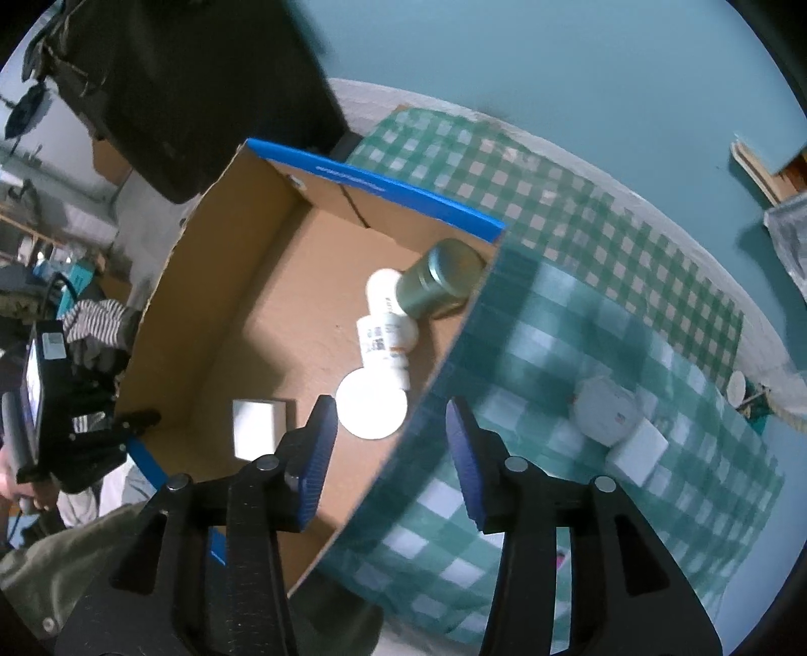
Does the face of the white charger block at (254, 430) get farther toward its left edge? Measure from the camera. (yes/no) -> yes
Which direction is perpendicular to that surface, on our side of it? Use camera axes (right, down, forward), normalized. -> x=-0.14, y=-0.16, z=-0.98
